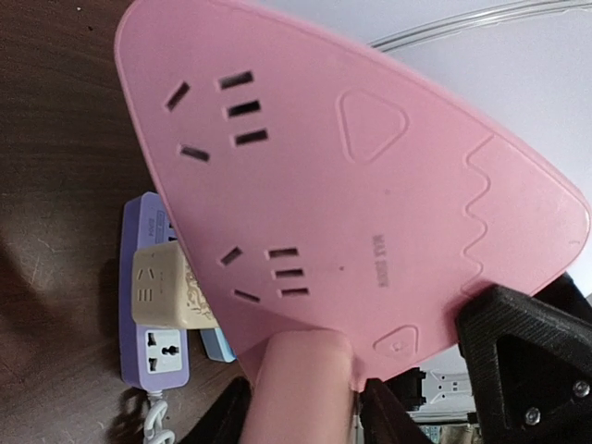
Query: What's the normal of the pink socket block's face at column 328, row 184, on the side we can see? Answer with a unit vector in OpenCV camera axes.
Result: (-0.14, 0.43, -0.89)
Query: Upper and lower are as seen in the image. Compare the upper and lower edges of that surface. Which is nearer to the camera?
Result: upper
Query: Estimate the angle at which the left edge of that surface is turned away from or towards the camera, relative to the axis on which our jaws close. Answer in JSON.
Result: {"direction": "away", "degrees": 6}
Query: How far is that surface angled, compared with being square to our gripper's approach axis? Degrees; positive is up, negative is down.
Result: -3
